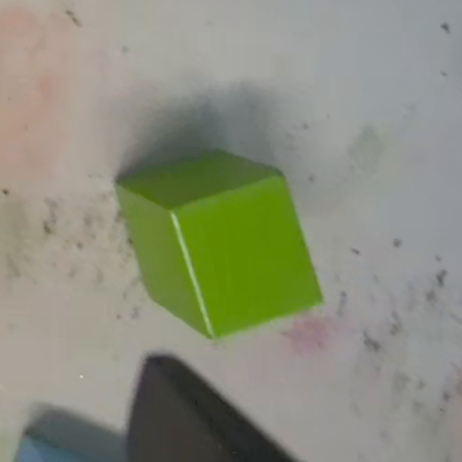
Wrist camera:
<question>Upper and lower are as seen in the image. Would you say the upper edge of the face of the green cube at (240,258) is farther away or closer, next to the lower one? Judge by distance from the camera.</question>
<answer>closer</answer>
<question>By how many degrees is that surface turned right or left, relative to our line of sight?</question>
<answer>right by 33 degrees</answer>
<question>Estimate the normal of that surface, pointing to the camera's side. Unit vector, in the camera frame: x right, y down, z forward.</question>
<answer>(0.54, 0.18, -0.82)</answer>
